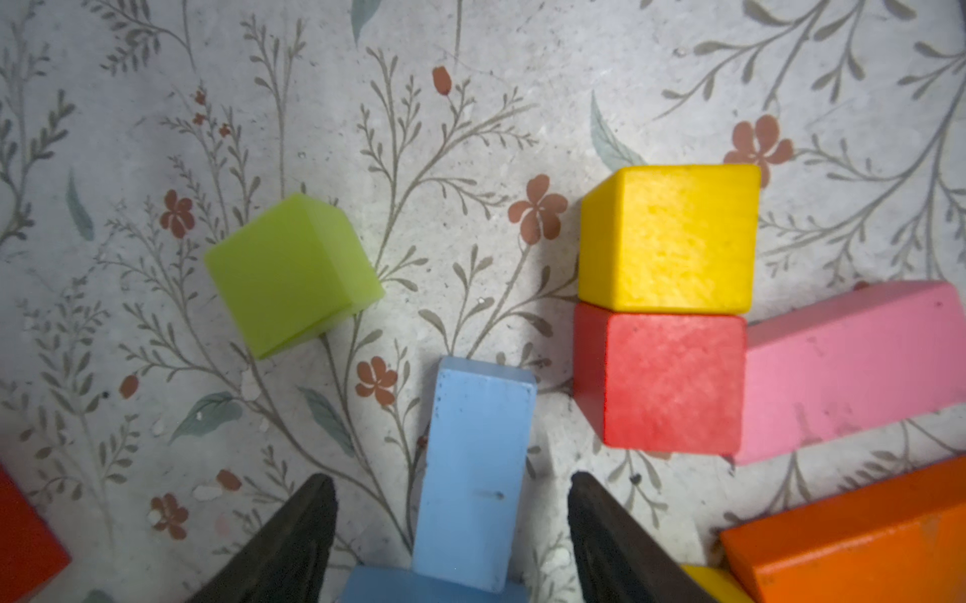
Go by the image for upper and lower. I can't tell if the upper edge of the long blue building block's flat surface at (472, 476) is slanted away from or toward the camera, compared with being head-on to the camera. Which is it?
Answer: toward the camera
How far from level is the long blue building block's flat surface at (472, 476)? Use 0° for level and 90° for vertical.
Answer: 2 deg
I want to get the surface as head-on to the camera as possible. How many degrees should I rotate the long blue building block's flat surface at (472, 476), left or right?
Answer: turn it right by 4 deg
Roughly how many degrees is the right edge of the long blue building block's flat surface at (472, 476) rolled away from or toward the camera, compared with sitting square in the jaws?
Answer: toward the camera by 5 deg
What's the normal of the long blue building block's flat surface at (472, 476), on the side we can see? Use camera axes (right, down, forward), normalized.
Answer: (-0.02, 0.11, -0.99)
